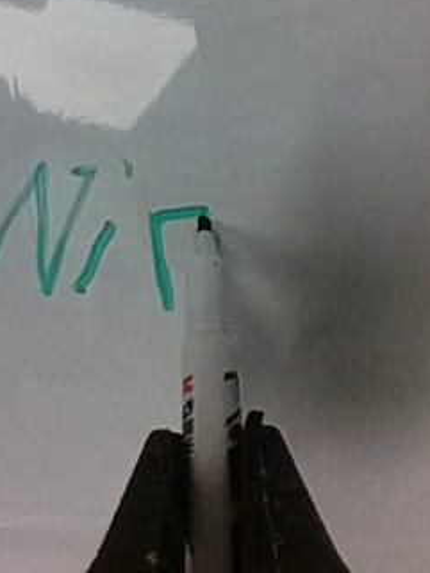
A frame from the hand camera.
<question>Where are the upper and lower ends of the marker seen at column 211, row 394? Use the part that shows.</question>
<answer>column 205, row 216 and column 217, row 572</answer>
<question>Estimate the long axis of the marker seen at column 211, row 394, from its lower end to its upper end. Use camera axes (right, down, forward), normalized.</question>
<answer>x=-0.03, y=-0.54, z=0.84</answer>
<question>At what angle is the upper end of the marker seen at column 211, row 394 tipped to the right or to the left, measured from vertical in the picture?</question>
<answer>2 degrees left</answer>
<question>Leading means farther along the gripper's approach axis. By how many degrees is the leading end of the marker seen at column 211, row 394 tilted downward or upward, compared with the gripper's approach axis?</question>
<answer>7 degrees down</answer>
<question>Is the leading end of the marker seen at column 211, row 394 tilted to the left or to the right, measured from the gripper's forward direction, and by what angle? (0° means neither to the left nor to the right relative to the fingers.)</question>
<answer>1 degree left</answer>
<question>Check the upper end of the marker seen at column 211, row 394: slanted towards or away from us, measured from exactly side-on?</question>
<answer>away</answer>
